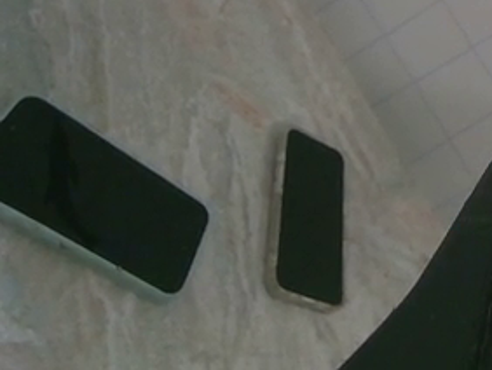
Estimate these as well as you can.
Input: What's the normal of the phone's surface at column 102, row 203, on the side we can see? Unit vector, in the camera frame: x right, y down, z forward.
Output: x=0.65, y=-0.39, z=-0.66
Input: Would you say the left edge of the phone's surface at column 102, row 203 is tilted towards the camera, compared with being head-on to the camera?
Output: yep
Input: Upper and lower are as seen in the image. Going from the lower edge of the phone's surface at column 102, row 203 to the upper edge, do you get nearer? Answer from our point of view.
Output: nope
